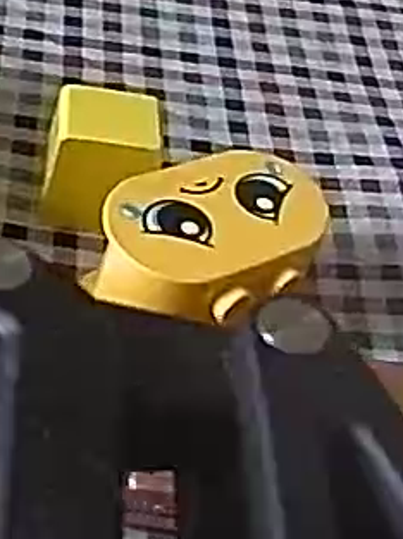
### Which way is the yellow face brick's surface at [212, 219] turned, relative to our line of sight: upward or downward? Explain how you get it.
Normal (right, down, forward): [0.30, -0.70, -0.65]
Result: Up.

